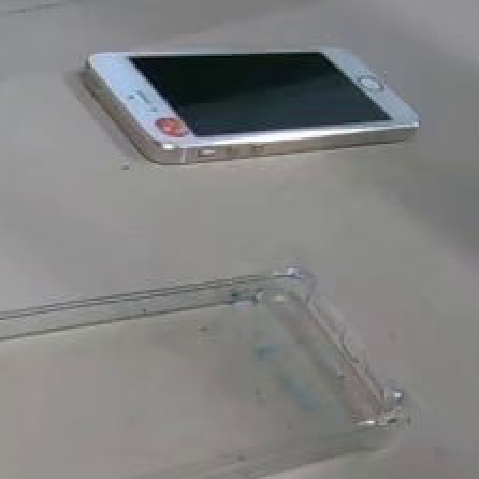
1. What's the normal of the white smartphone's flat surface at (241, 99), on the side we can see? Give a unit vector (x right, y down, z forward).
x=0.23, y=-0.80, z=-0.55
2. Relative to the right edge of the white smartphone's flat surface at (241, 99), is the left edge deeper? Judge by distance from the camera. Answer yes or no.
No
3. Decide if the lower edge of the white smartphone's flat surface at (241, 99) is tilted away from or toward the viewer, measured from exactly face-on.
Toward
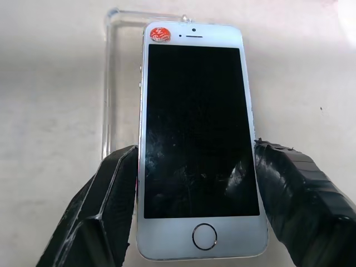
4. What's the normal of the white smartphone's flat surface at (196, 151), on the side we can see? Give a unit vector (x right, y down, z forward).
x=0.10, y=-0.33, z=-0.94
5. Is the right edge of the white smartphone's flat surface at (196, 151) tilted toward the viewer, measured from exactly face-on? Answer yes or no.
No
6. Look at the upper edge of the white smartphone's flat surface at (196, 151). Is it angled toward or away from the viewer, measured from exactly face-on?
Away
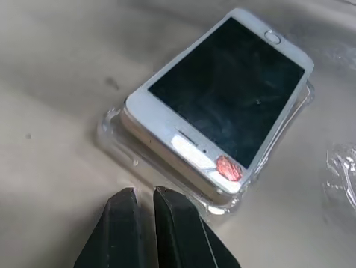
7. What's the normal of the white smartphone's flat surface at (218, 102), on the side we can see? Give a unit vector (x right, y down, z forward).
x=0.39, y=-0.60, z=-0.70
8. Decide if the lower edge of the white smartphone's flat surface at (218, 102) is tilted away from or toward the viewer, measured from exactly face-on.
Toward
